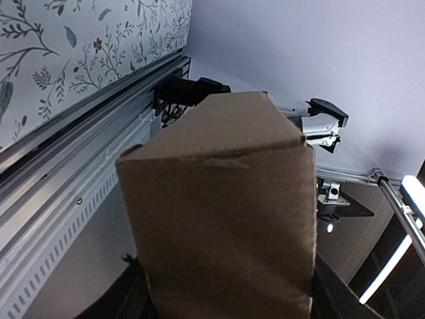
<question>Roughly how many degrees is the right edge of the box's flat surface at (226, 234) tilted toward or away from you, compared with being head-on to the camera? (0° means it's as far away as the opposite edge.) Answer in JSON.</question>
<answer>{"direction": "toward", "degrees": 1}</answer>
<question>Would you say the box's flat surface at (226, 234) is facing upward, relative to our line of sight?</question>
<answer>No</answer>
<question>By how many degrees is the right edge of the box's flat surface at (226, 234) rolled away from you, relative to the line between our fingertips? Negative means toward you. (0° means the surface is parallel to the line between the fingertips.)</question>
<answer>0</answer>
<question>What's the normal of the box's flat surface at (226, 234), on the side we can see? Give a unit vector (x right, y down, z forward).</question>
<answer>[-0.07, 0.28, -0.96]</answer>
